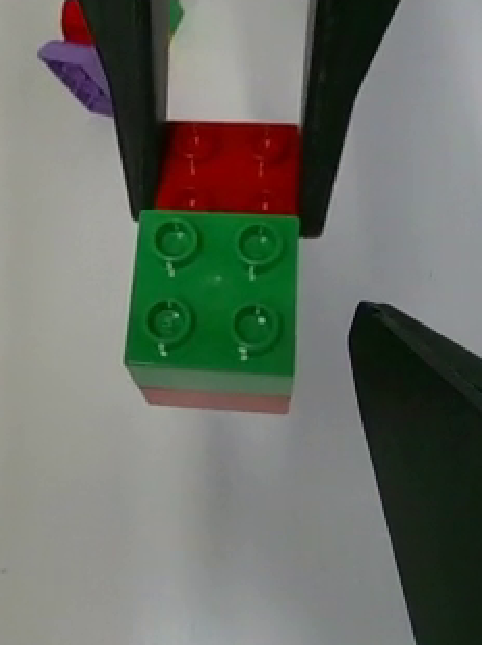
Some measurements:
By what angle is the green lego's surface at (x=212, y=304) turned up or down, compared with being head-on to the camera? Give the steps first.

Normal (right, down, forward): (-0.03, -0.31, -0.95)
Result: up by 19 degrees

